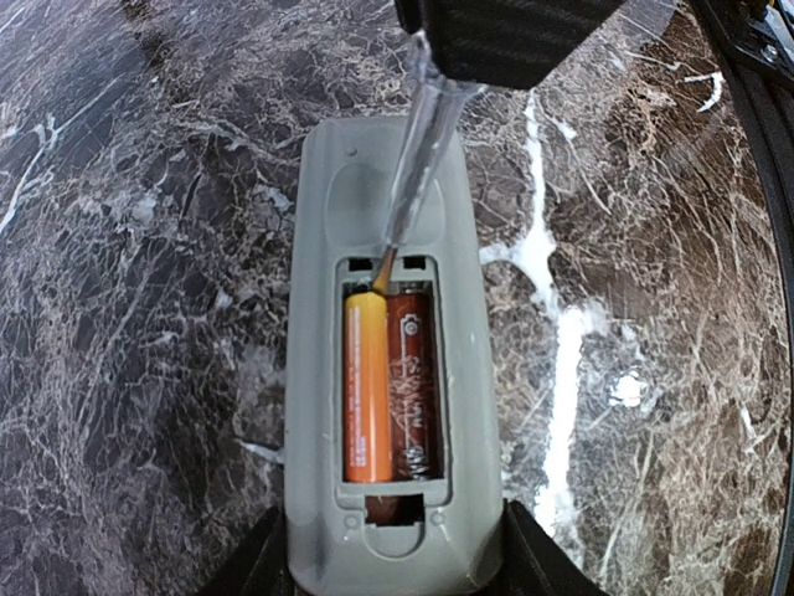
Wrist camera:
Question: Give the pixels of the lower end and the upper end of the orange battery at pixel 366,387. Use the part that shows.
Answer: 369,482 and 363,292

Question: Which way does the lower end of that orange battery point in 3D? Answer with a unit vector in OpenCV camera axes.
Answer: [0.05, 0.94, -0.34]

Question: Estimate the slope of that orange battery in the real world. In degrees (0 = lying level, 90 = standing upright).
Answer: 1 degree.

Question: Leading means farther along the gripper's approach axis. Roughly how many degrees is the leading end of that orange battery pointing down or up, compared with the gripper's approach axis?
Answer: 47 degrees up.

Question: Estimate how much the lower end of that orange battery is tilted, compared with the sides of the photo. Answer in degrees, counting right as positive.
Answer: 2

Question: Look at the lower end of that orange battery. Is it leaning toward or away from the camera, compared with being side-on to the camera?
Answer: Toward.

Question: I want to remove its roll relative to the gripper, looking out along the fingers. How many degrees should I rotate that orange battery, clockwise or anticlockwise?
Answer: Turn it 2 degrees clockwise.

